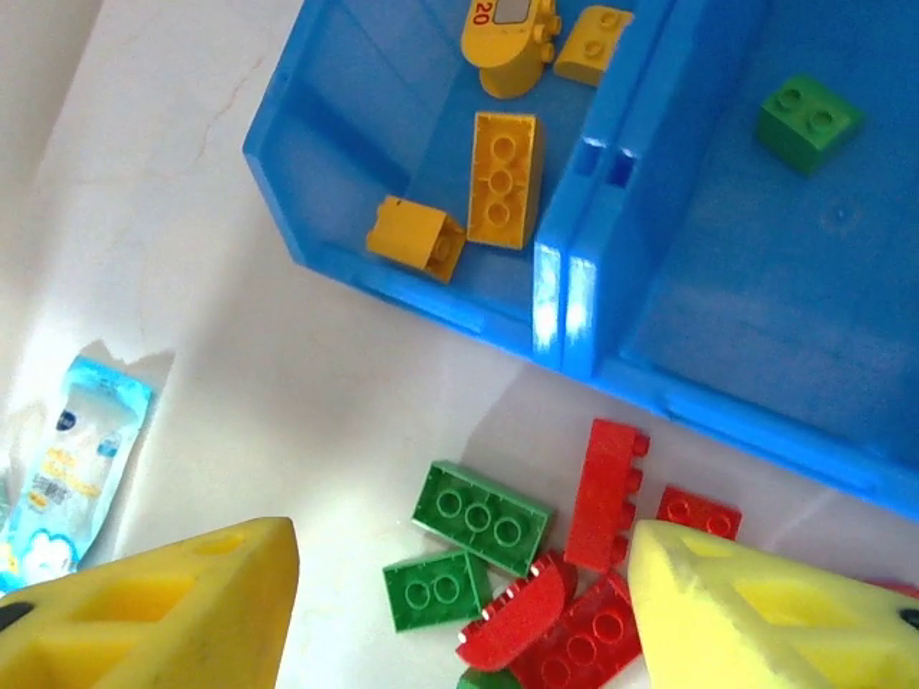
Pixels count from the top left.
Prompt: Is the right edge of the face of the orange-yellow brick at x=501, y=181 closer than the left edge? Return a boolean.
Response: True

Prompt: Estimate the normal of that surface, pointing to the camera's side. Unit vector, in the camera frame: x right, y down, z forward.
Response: x=-0.38, y=0.16, z=-0.91

